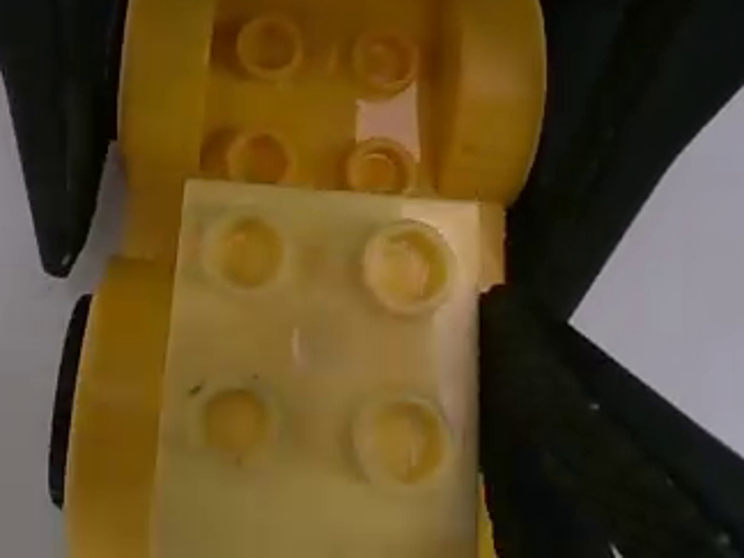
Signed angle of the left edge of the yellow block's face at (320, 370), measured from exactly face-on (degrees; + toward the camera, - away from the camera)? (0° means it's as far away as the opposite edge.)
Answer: 5
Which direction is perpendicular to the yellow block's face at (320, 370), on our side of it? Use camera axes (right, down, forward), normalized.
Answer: [0.13, 0.00, -0.99]
